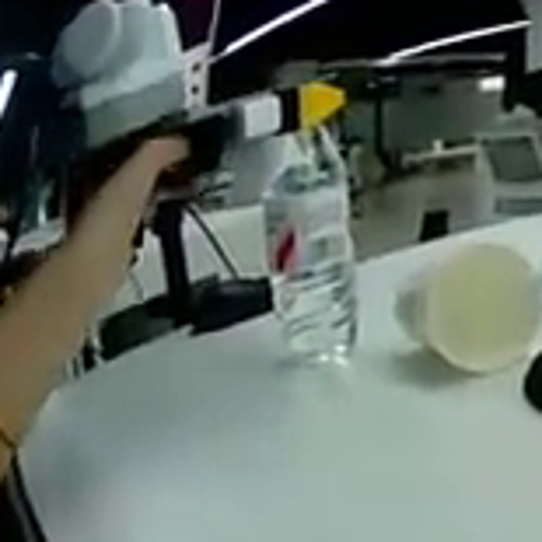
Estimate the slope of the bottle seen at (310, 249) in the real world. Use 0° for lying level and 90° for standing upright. 81 degrees.
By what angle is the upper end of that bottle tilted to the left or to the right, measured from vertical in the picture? To the left by 6 degrees.
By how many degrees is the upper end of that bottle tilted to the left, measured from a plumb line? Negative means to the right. 0
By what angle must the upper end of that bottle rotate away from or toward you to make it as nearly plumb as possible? Turn it toward me by 9 degrees.
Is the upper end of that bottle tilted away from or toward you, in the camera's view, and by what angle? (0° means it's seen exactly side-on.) Away from me by 2 degrees.
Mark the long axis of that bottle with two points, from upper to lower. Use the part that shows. (302, 132) and (326, 365)
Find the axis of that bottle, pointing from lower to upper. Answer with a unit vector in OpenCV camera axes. x=-0.18, y=-0.98, z=0.02
